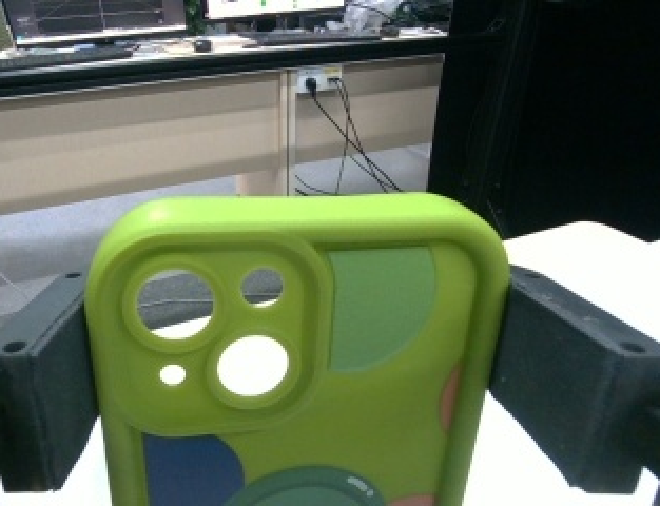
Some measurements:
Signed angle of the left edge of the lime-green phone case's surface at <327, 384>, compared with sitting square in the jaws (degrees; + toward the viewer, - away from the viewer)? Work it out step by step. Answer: Normal (right, down, forward): [0.25, 0.29, -0.92]
Line between the fingertips: [0.99, 0.00, 0.16]
Result: 6
